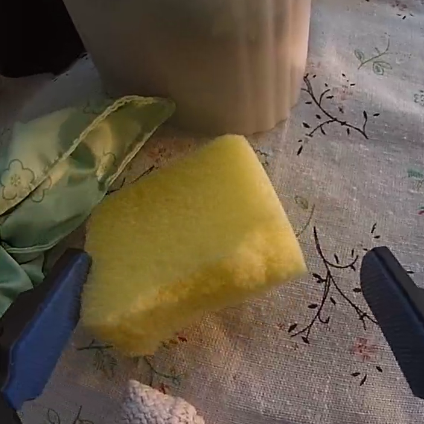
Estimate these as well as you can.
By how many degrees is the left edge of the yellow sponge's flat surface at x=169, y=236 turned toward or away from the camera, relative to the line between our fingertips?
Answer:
Away by 18°.
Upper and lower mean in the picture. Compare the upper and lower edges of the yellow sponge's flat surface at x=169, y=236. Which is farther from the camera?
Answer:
Upper.
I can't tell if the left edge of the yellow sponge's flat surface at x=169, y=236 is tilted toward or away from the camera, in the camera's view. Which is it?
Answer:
Away.
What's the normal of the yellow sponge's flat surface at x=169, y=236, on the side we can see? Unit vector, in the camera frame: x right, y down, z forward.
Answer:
x=-0.33, y=-0.61, z=-0.71
